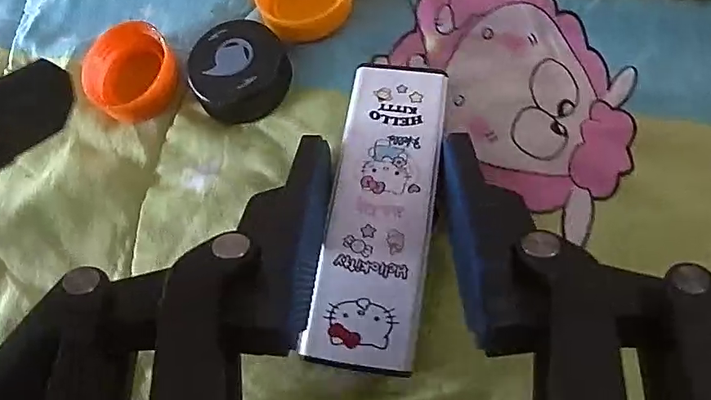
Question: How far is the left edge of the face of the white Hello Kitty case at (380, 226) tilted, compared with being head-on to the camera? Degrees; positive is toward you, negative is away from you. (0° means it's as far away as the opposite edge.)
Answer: -3

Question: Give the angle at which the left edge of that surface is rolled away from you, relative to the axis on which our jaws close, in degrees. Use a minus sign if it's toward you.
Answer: 2

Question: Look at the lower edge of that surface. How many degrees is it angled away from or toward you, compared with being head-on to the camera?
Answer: Toward me by 9°.

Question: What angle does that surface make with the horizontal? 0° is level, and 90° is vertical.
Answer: 4°.

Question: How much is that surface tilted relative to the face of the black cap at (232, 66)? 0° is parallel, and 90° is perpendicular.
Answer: 2°.

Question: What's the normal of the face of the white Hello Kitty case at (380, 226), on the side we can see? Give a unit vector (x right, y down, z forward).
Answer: (-0.09, -0.21, -0.97)

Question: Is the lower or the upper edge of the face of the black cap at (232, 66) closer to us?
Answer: The lower edge.

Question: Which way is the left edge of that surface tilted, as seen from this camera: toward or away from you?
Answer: Away from me.

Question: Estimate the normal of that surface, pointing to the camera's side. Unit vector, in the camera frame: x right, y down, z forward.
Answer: (-0.11, -0.23, -0.97)

